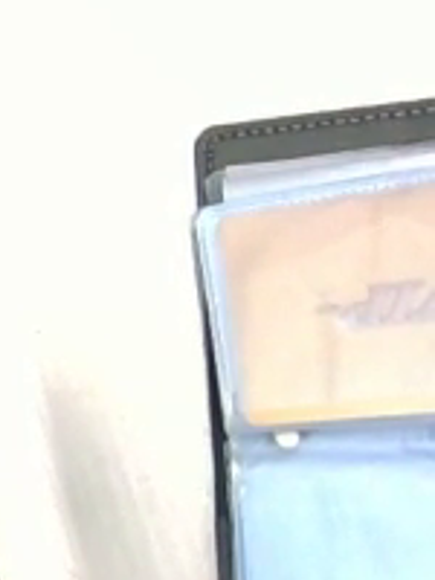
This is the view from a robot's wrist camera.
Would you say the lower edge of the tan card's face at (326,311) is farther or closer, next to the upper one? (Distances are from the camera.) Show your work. Normal (right, down, forward): [-0.03, -0.23, -0.97]
Result: closer
